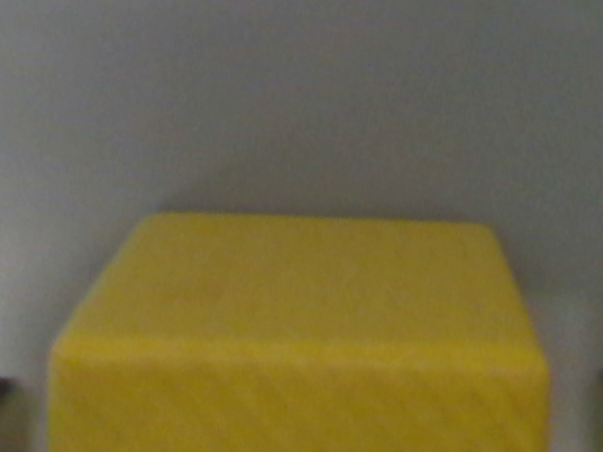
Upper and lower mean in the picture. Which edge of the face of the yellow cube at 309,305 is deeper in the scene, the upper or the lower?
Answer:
the upper edge
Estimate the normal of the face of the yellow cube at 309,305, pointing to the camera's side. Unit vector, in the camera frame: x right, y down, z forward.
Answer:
x=0.04, y=-0.96, z=-0.29
